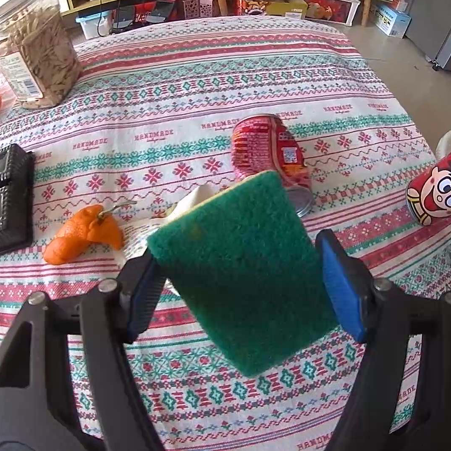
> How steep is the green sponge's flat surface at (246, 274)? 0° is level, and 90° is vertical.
27°
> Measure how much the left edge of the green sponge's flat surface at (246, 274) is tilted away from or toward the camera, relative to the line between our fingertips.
toward the camera by 8°
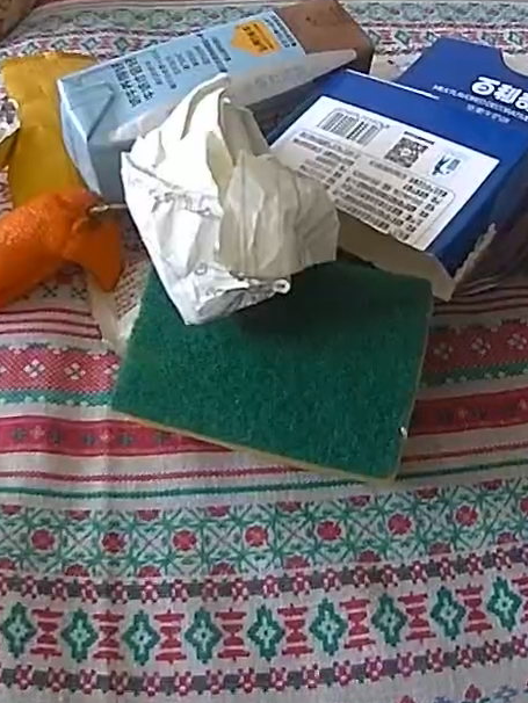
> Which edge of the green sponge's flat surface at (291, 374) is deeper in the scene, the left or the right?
the left edge
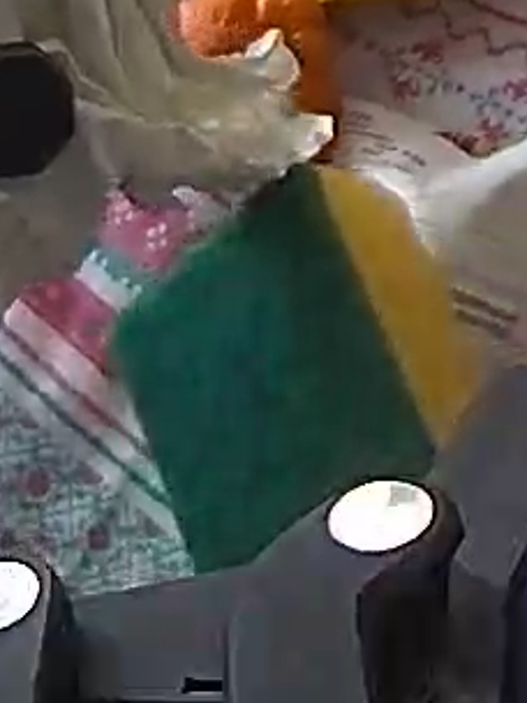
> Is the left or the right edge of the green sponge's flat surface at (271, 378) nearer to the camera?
the right edge
